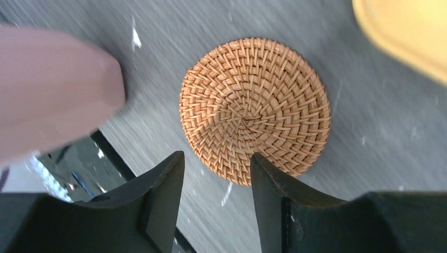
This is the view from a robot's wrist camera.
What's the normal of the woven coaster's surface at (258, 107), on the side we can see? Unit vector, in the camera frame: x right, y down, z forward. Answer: [-0.39, 0.24, -0.89]
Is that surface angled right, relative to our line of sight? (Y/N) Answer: N
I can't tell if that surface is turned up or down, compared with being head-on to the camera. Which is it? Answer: down
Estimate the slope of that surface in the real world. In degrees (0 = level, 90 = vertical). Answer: 3 deg
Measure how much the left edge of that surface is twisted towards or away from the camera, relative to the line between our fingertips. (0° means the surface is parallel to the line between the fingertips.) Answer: away by 24 deg
